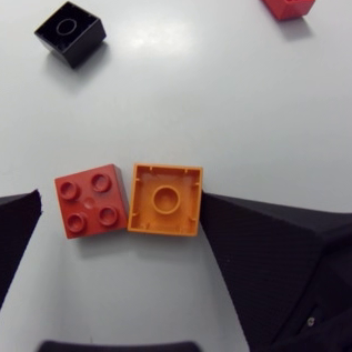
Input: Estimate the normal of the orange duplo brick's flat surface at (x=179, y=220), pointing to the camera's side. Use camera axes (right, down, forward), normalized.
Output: x=0.04, y=-0.18, z=-0.98
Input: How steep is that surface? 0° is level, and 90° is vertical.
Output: 6°
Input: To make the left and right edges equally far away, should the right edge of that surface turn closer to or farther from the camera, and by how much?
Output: turn it 3° closer to the camera
